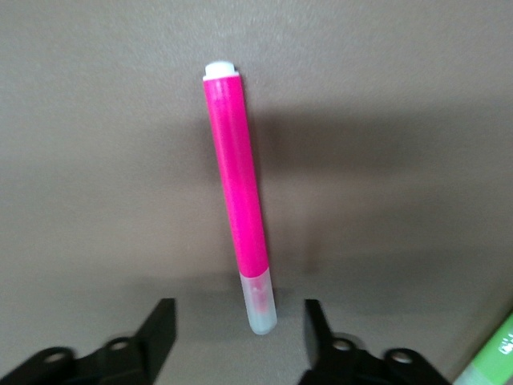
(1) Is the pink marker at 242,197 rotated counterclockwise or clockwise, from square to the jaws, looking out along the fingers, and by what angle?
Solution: 7° counterclockwise
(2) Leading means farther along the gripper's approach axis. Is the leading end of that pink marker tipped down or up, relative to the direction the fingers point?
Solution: down
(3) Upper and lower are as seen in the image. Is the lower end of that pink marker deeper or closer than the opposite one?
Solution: deeper
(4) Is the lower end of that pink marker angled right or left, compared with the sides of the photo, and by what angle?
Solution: 9° right
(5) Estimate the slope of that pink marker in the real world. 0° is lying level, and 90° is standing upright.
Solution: 2°
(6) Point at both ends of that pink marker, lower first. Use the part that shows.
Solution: 265,334 and 220,60
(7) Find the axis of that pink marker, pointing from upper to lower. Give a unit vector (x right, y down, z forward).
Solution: (0.14, 0.93, 0.34)
